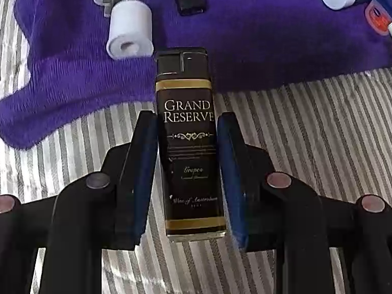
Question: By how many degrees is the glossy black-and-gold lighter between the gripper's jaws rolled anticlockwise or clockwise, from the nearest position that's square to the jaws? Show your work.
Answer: Ends: upper x=183, y=47; lower x=192, y=240
Axis, lower to upper (right, down, forward): x=-0.05, y=-0.99, z=0.13
Fingers: x=-0.04, y=-0.57, z=0.82
Result: Anticlockwise by 3°

